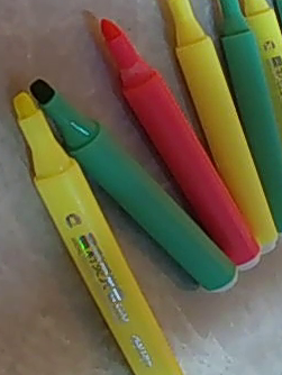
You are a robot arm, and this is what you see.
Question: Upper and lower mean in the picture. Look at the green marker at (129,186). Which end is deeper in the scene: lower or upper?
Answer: lower

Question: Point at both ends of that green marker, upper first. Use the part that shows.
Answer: (30,84) and (229,286)

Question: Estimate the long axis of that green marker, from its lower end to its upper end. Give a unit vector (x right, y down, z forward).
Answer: [-0.56, -0.57, -0.60]

